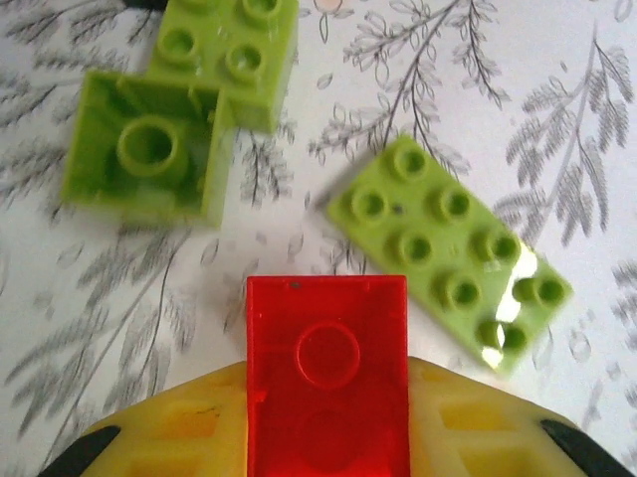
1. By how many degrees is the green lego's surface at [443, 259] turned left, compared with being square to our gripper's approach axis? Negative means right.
-4
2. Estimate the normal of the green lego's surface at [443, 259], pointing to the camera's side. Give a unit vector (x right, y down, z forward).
x=0.04, y=-0.10, z=-0.99
